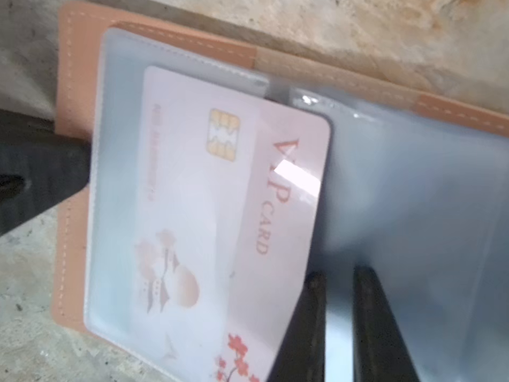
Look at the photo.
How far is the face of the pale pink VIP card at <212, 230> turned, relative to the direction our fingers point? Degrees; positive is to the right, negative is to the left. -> -16
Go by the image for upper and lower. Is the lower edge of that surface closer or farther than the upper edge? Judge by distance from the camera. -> Farther.
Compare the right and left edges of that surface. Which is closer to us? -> Right.
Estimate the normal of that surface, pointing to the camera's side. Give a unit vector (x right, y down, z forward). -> [-0.45, 0.36, -0.82]
